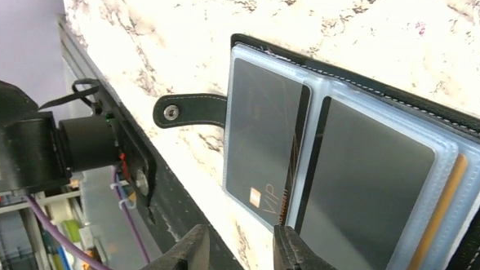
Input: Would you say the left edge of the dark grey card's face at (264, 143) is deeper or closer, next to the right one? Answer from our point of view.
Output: deeper
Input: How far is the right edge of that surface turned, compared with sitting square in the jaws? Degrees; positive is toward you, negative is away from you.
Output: 47
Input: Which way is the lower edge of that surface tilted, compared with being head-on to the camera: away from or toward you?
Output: away from me
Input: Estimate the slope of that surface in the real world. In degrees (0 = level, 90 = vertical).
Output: 7 degrees
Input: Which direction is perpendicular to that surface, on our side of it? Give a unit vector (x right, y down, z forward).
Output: [-0.76, 0.22, -0.62]
